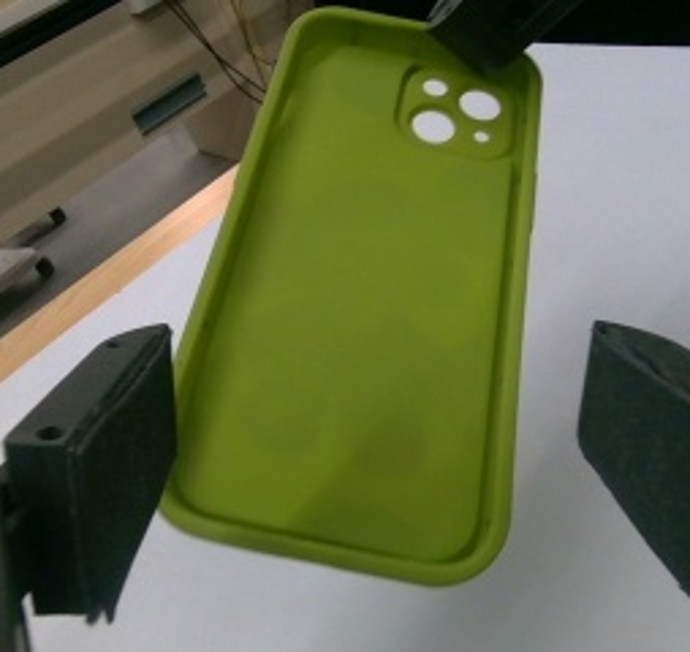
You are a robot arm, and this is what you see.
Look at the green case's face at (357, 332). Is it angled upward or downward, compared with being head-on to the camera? up
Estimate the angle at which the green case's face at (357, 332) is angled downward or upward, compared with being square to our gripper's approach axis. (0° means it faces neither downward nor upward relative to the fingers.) up by 42°
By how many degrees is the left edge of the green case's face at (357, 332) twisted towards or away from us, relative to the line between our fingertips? towards by 2°
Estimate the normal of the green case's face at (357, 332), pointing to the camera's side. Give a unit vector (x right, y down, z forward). x=0.07, y=-0.41, z=-0.91
